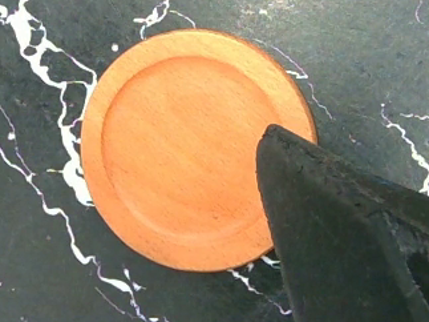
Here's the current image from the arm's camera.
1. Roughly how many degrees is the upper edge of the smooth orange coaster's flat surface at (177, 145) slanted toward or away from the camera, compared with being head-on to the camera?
toward by 6°
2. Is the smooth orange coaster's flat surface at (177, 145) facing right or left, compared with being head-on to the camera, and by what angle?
left by 14°
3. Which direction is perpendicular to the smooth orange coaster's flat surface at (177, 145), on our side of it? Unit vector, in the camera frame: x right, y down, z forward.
[-0.18, 0.12, -0.98]
